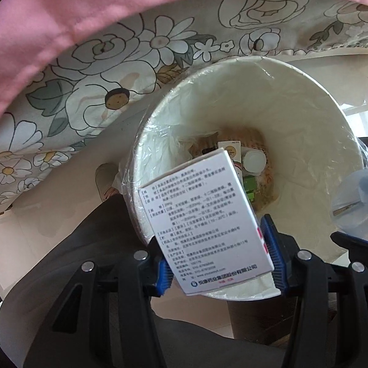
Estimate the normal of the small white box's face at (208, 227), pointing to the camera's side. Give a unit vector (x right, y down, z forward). [-0.32, 0.03, -0.95]
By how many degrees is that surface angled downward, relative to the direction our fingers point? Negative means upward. -17
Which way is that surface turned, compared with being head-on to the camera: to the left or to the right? left
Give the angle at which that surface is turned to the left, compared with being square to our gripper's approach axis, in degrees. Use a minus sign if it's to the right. 7
